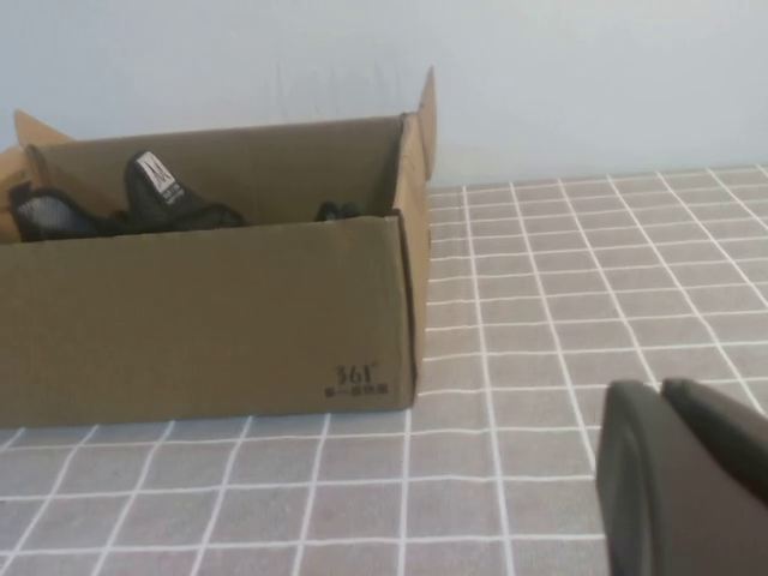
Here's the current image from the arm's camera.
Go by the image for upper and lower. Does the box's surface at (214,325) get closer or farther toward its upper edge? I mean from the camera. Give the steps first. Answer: Normal (right, down, forward): x=-0.05, y=0.49, z=-0.87
Result: Closer.
